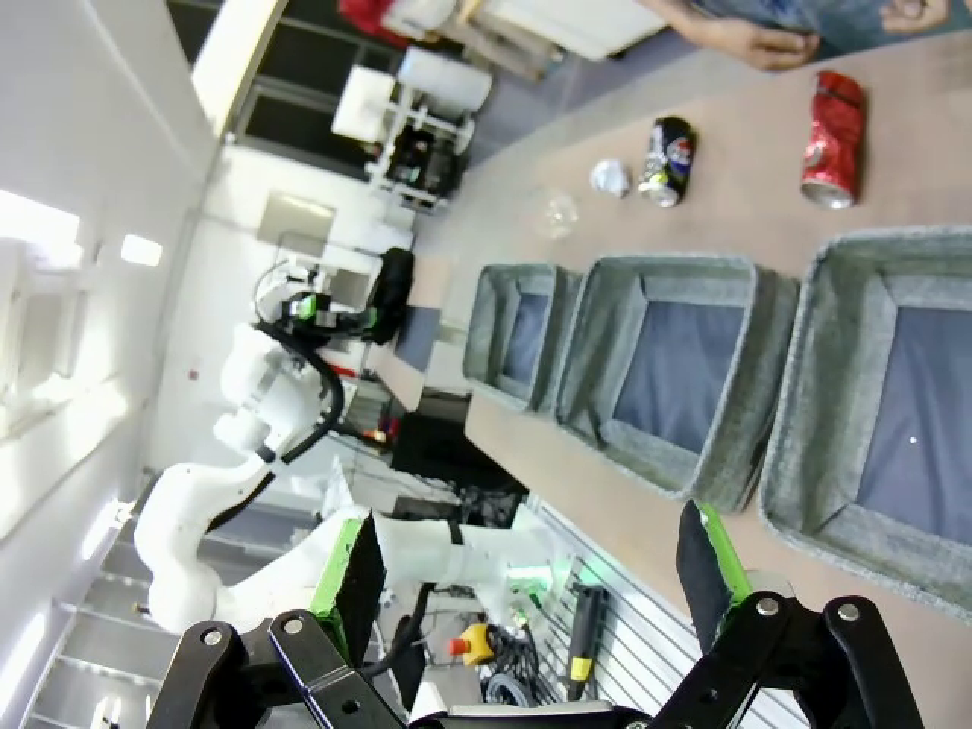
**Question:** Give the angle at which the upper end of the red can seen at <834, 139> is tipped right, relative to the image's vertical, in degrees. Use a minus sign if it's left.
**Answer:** 5

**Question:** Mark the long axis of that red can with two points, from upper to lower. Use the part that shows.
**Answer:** <838, 72> and <827, 206>

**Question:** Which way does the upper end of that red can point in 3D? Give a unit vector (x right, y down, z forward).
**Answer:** x=0.25, y=-0.97, z=-0.07

